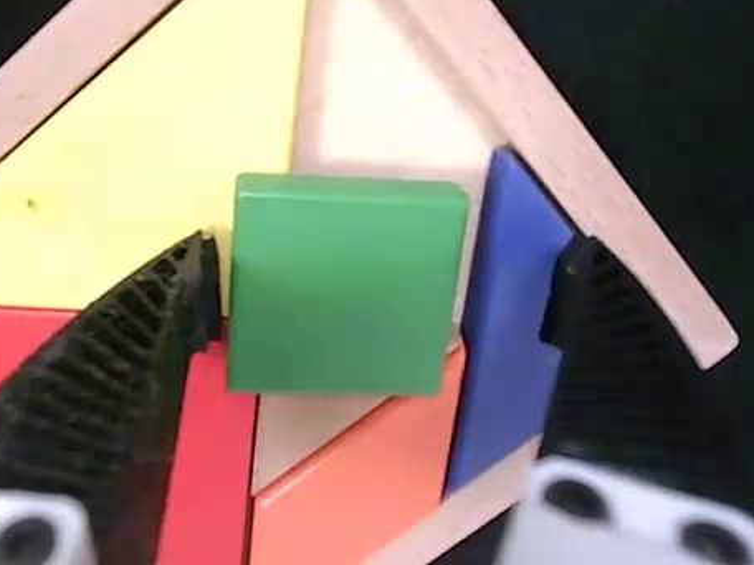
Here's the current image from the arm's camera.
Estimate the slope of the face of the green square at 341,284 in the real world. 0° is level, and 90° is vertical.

2 deg

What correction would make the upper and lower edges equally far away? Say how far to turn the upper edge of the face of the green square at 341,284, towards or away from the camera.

turn it 28 deg away from the camera

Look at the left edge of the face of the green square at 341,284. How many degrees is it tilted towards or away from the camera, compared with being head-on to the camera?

6 deg towards

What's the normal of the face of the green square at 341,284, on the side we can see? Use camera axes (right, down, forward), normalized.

(0.13, 0.47, -0.87)

